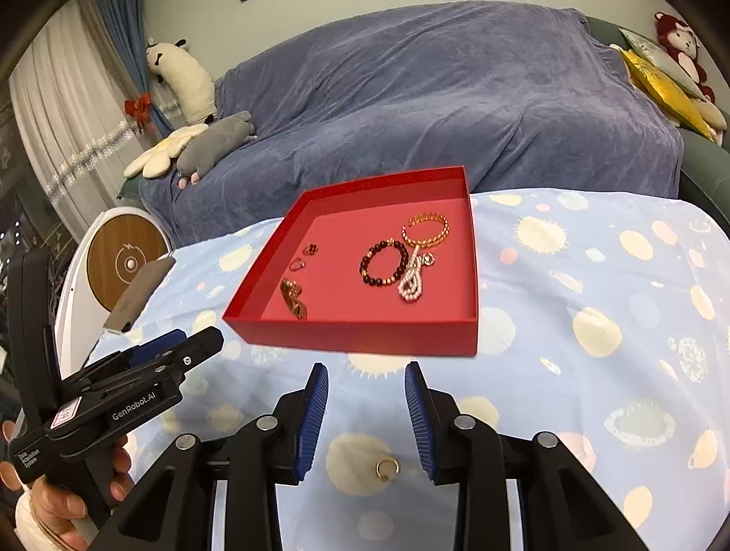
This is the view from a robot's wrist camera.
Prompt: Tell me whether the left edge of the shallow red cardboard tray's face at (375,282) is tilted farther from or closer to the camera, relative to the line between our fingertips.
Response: farther

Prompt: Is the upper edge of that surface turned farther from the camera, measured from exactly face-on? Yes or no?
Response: yes

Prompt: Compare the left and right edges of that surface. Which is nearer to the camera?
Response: the right edge

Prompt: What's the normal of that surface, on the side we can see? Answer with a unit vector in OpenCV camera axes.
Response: [-0.30, -0.68, -0.67]

